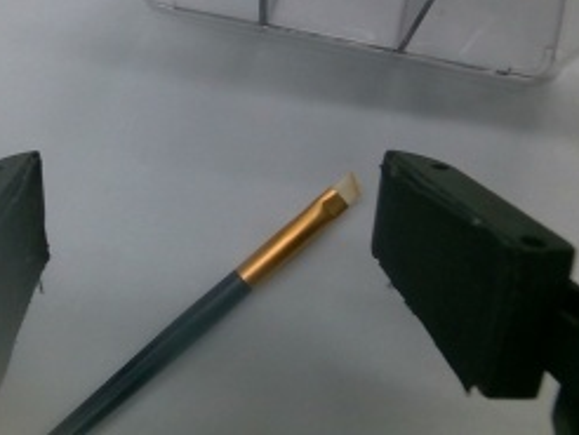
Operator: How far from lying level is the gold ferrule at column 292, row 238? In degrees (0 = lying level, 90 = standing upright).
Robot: 1 deg
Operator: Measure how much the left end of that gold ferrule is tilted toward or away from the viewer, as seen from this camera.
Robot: 7 deg toward
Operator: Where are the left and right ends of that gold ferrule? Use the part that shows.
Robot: column 244, row 280 and column 341, row 195
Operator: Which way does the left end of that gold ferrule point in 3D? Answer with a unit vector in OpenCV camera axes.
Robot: [-0.74, 0.66, -0.15]
